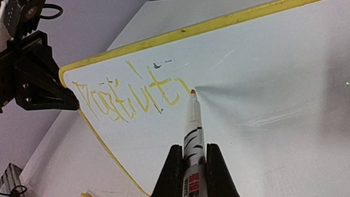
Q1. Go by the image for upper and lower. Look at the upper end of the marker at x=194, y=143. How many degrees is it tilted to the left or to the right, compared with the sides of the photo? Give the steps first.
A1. Ends: upper x=194, y=90; lower x=194, y=196
Result: 0°.

